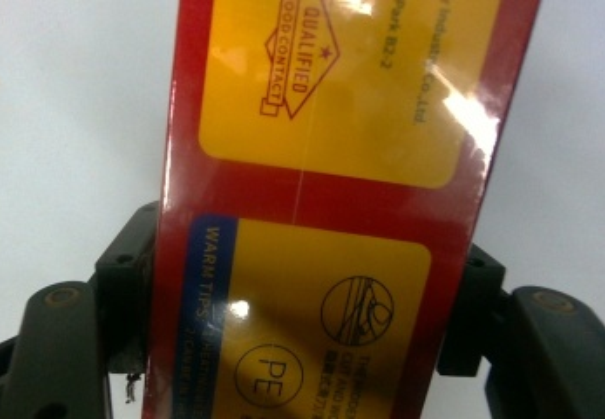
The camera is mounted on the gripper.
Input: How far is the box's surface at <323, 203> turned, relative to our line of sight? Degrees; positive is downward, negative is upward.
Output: 12
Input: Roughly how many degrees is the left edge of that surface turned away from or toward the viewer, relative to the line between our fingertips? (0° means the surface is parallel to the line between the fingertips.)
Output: 3 degrees away
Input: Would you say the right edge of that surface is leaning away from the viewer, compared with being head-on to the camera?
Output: yep
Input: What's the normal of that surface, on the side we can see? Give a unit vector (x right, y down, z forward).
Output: (0.10, 0.22, -0.97)
